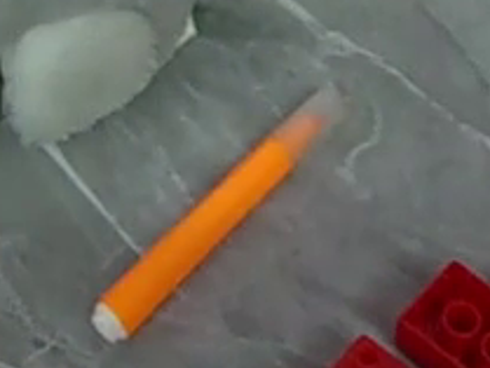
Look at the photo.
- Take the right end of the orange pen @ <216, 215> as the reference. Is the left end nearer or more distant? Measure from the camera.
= nearer
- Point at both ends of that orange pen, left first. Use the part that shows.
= <100, 334> and <339, 97>
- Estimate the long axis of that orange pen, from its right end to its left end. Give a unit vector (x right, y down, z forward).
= (-0.67, 0.61, -0.42)
